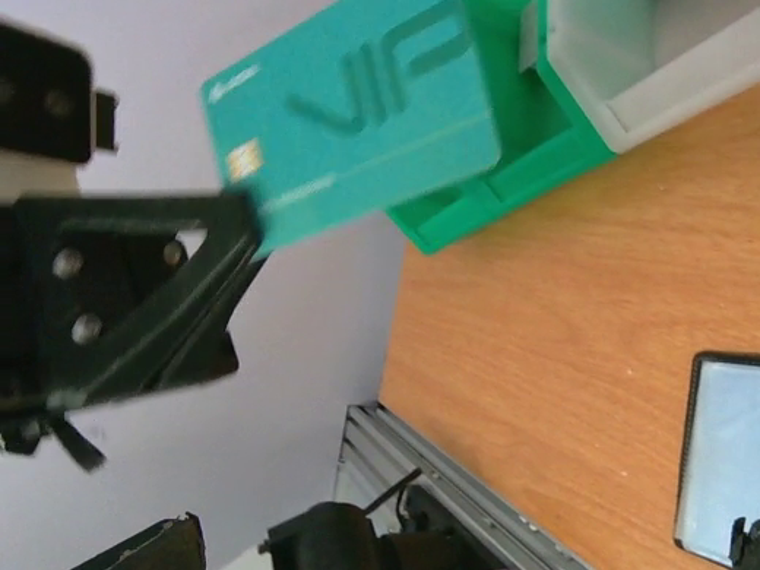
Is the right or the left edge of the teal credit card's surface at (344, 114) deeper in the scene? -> Left.
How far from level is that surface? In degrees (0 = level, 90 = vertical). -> 37°.
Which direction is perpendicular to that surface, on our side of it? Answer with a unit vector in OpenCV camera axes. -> x=-0.54, y=0.03, z=-0.84
